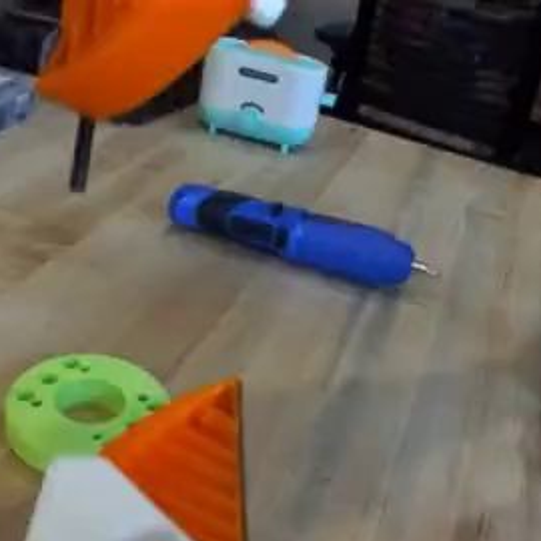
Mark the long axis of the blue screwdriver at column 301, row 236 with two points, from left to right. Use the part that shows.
column 171, row 197 and column 432, row 275
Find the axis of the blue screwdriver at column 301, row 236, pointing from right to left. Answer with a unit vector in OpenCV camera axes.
(-0.94, -0.29, 0.18)
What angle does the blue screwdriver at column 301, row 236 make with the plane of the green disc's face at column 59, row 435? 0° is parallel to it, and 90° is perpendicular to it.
1 degree.
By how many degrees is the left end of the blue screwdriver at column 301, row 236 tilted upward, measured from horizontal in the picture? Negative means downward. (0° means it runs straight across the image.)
17
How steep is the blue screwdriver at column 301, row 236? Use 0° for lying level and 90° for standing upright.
1 degree.
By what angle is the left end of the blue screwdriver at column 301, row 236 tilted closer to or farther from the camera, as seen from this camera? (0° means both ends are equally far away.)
9 degrees farther from the camera.
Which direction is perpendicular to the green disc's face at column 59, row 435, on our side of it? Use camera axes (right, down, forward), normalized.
(0.19, -0.86, -0.48)
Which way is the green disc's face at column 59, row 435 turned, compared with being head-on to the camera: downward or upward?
Upward.
